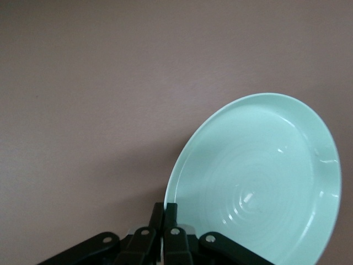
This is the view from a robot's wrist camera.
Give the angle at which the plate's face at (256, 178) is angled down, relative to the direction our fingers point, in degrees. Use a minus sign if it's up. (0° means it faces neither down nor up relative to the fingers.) 4
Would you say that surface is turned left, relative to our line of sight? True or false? false
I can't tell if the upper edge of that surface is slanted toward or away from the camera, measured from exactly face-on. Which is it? toward
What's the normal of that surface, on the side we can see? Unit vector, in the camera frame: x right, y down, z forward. [0.20, 0.14, -0.97]
